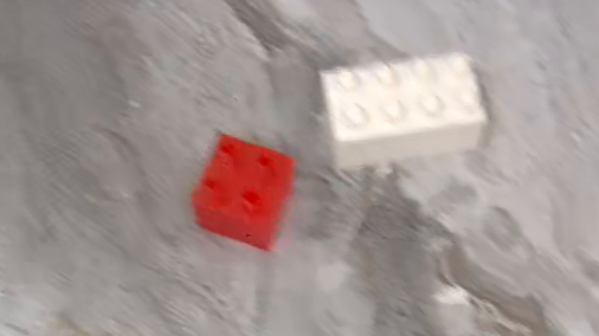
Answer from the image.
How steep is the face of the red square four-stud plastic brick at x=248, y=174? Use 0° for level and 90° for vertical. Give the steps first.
Normal (right, down, forward): x=-0.04, y=-0.52, z=-0.86
Up: x=-0.05, y=-0.57, z=-0.82
Result: 4°
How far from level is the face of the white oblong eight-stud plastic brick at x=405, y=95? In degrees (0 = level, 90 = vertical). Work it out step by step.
Normal (right, down, forward): x=-0.08, y=-0.56, z=-0.83
Up: x=-0.05, y=-0.57, z=-0.82
Result: 2°
